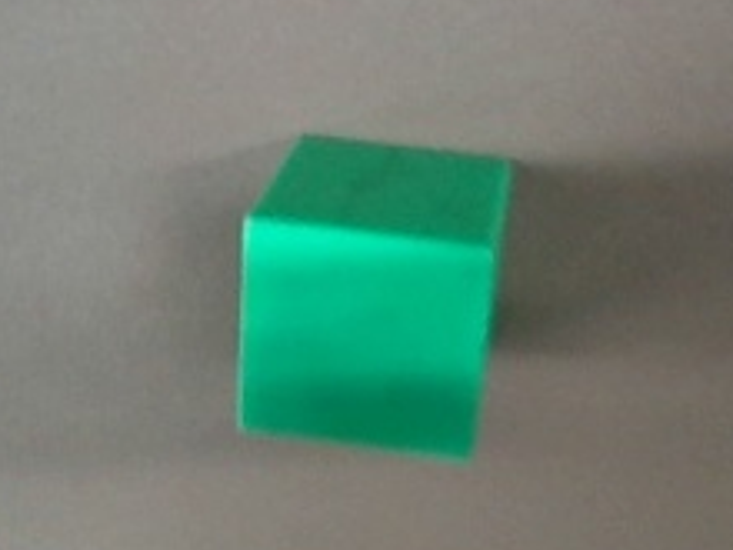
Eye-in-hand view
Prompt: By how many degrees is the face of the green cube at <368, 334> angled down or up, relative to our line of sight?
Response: down by 28 degrees

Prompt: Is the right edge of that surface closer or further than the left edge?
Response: closer

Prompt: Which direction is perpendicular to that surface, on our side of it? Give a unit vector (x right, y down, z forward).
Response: x=-0.20, y=0.42, z=-0.89

